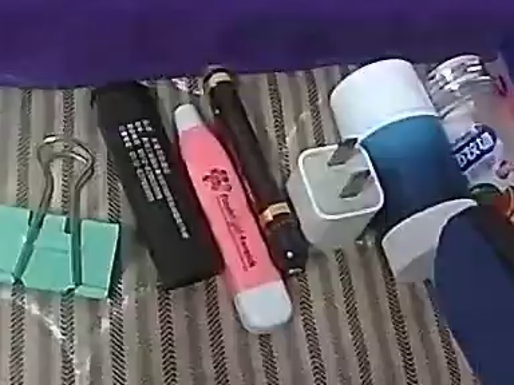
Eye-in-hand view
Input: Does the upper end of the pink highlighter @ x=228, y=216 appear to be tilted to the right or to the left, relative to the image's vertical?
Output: Left
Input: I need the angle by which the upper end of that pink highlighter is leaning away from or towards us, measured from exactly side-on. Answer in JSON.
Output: {"direction": "away", "degrees": 22}
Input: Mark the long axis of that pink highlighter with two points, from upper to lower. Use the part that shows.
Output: x=182, y=102 and x=274, y=330
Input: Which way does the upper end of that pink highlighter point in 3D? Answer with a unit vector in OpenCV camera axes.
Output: (-0.37, -0.85, 0.38)
